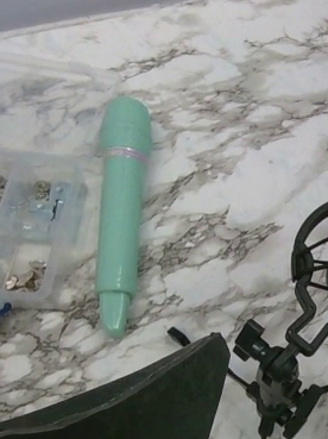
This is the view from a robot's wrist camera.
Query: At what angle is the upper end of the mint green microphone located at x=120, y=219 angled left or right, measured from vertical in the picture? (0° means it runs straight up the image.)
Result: 3° right
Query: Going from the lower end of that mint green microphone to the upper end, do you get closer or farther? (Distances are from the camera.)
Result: farther
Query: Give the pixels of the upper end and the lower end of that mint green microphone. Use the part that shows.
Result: x=128, y=97 and x=114, y=337
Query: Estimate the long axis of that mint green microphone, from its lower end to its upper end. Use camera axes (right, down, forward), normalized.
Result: [0.05, -0.89, 0.45]
